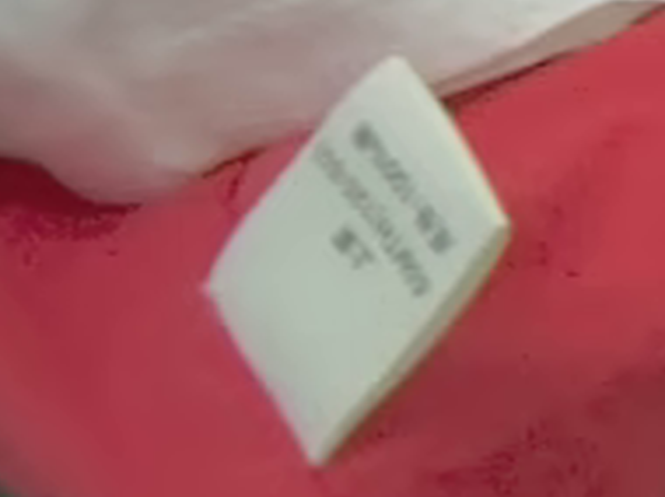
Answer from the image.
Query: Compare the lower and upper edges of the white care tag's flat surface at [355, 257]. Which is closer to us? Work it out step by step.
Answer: Normal (right, down, forward): (-0.87, -0.19, -0.46)
Result: Lower
